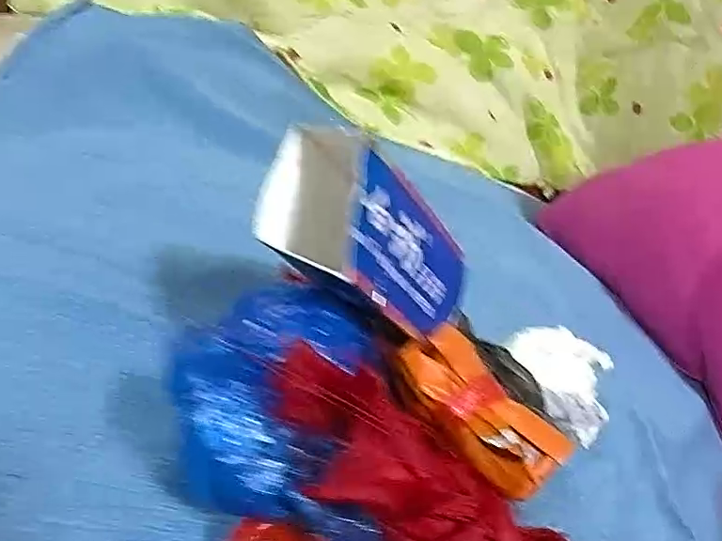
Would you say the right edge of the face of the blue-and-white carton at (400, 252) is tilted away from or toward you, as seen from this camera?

Away from me

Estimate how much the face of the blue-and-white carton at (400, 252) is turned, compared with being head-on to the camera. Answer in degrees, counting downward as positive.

-3

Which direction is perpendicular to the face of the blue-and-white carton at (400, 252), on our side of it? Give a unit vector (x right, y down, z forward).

(0.81, -0.03, -0.59)

